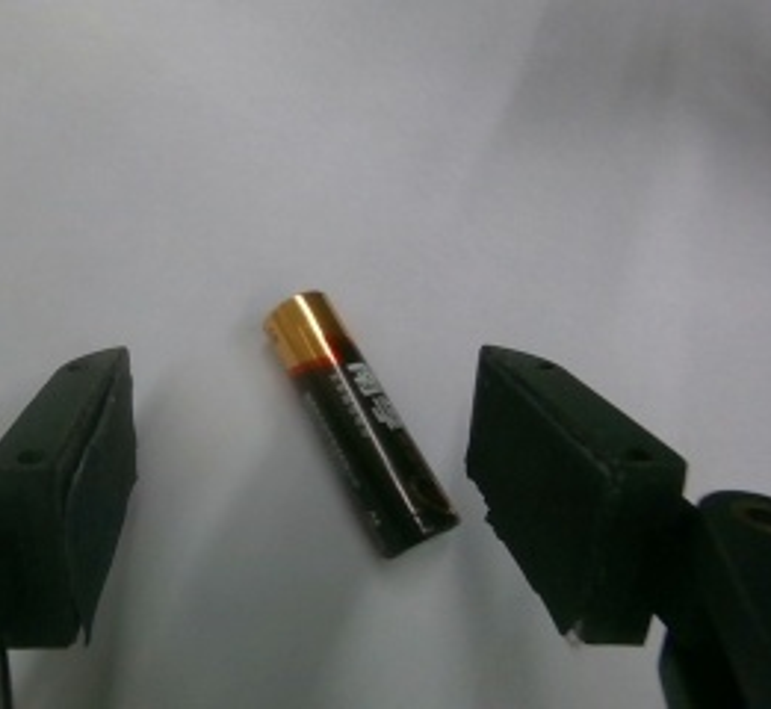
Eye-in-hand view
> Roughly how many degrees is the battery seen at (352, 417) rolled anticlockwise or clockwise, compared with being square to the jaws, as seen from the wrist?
29 degrees anticlockwise
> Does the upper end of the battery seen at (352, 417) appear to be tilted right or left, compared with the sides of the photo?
left
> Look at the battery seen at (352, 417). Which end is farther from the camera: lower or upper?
upper
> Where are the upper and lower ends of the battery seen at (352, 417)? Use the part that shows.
(291, 297) and (418, 545)
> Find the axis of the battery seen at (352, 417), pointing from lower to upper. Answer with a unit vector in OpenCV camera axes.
(-0.46, -0.85, 0.27)
